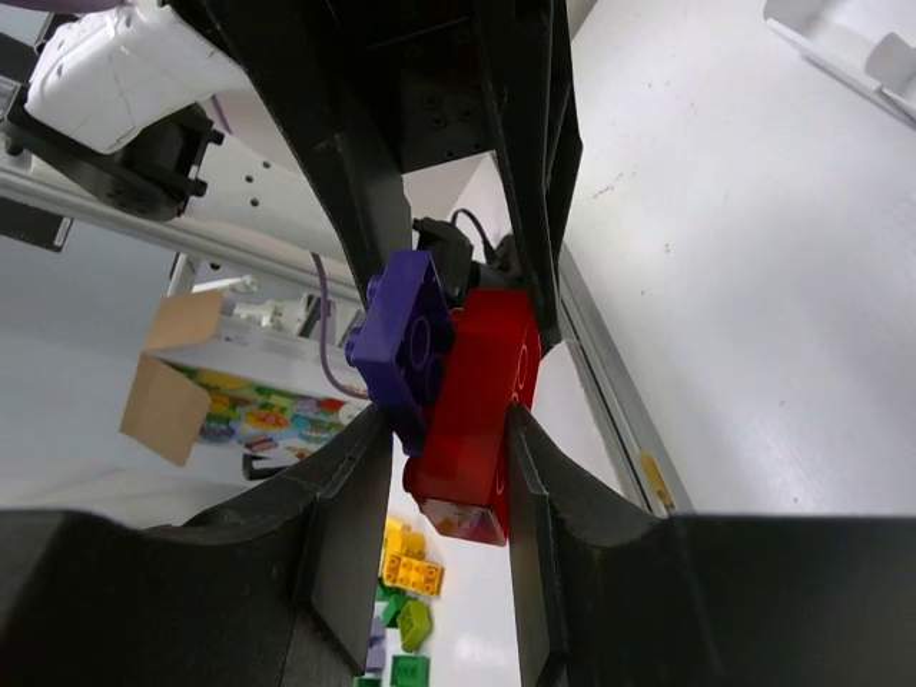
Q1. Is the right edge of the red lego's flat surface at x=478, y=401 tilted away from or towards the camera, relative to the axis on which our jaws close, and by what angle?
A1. 8 degrees towards

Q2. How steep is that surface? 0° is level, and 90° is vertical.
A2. 50 degrees

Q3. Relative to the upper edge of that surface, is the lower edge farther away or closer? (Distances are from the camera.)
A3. closer

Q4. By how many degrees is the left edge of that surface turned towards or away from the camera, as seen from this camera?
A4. 8 degrees away

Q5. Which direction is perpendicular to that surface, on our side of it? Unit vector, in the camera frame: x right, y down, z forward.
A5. (-0.16, -0.53, -0.83)

